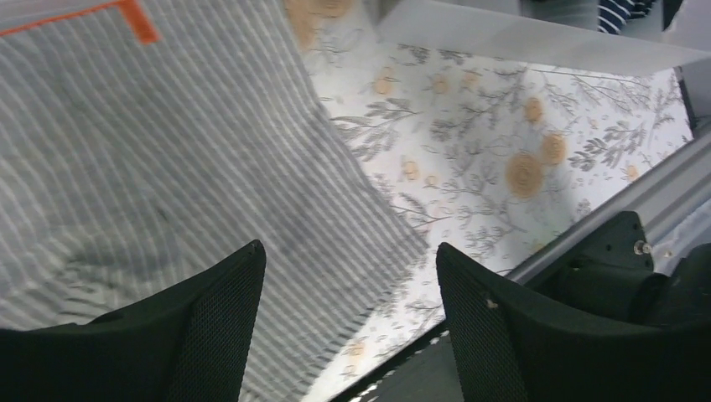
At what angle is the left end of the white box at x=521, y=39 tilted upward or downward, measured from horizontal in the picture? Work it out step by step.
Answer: Ends: left x=378, y=24; right x=710, y=57
Result: 6 degrees up
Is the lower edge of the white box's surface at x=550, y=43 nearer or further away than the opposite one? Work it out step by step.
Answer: Normal (right, down, forward): x=0.03, y=1.00, z=0.01
Result: further away
